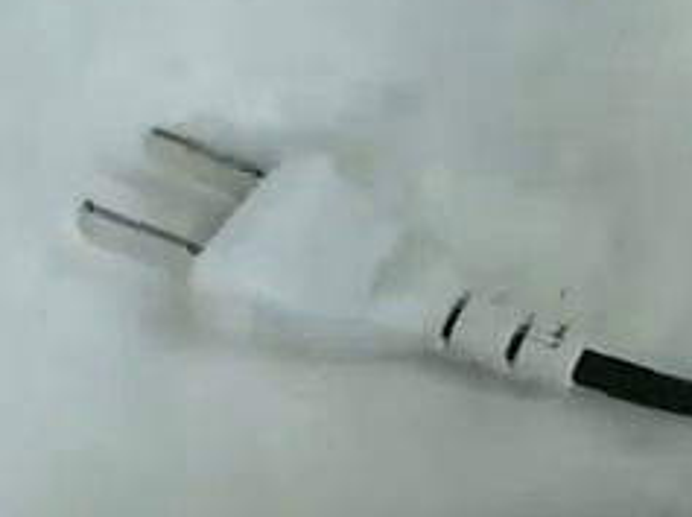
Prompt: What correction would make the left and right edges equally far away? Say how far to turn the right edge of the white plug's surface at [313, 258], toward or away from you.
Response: turn it toward me by 9°

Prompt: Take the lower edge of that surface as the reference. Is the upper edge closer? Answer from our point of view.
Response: nope

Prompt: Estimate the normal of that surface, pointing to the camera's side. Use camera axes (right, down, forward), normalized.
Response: (0.15, -0.42, -0.89)

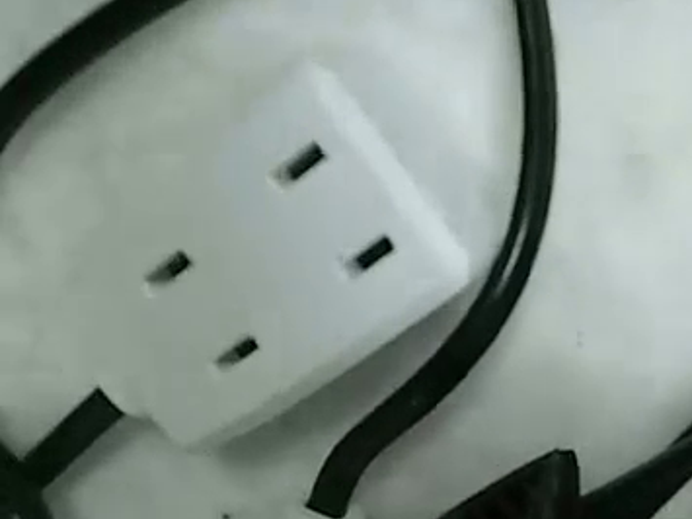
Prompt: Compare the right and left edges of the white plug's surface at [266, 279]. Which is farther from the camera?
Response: left

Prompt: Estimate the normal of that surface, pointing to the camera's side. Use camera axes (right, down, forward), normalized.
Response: (-0.43, 0.22, -0.88)

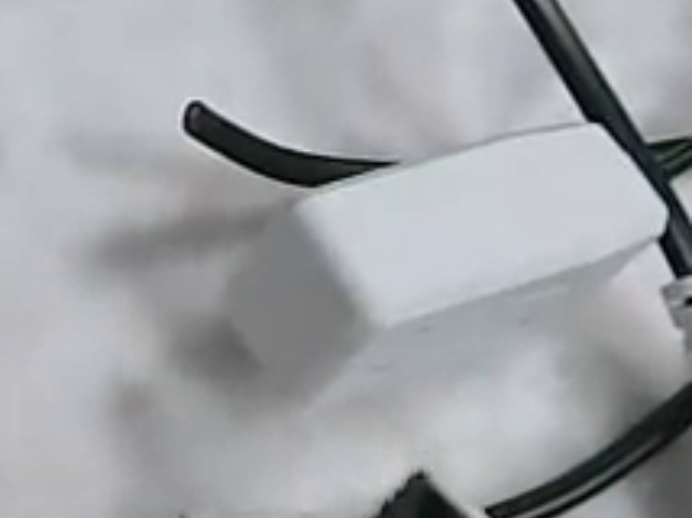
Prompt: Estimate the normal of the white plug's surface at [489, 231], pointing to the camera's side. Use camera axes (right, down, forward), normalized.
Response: (0.45, -0.46, -0.77)

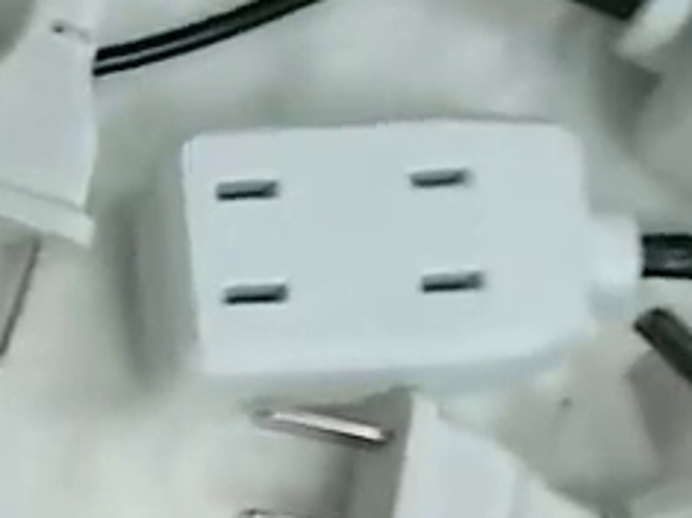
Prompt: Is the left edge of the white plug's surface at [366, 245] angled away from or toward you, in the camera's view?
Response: toward

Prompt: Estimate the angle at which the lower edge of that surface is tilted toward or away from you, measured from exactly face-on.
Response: toward by 19°

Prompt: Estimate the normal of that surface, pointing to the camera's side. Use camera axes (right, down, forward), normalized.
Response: (0.33, -0.29, -0.90)

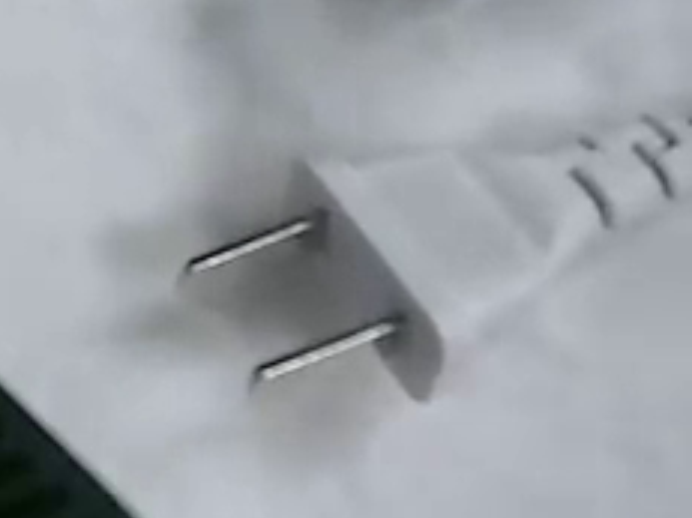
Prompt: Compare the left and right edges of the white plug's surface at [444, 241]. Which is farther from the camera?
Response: right

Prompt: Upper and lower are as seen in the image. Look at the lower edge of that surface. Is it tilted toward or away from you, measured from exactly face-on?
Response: toward

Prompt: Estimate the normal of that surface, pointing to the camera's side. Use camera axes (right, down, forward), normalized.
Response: (0.42, -0.51, -0.75)

